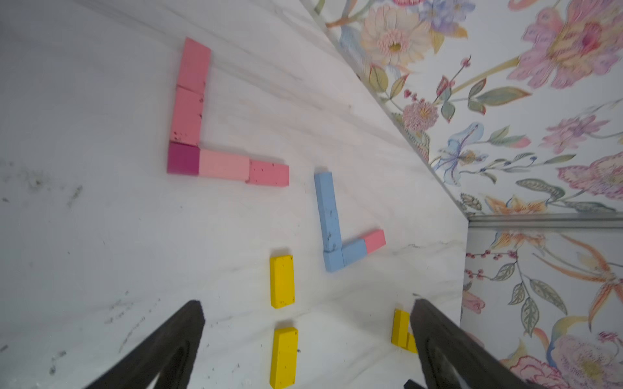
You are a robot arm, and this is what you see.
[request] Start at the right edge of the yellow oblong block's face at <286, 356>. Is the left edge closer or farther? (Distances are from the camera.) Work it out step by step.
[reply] Normal (right, down, forward): x=0.59, y=-0.10, z=-0.80
Result: closer
